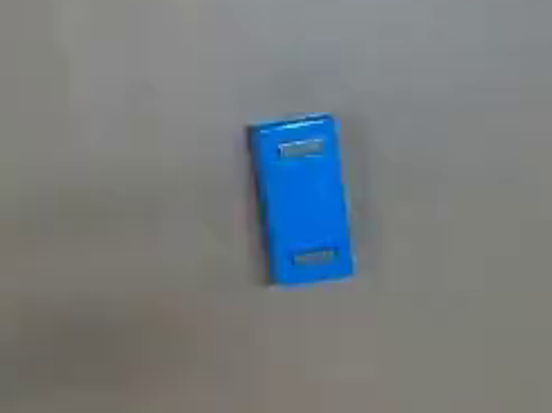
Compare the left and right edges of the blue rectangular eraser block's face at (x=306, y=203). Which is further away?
The right edge
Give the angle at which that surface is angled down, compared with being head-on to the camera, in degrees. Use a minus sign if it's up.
11
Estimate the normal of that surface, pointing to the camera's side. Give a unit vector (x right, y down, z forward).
[0.13, 0.19, -0.97]
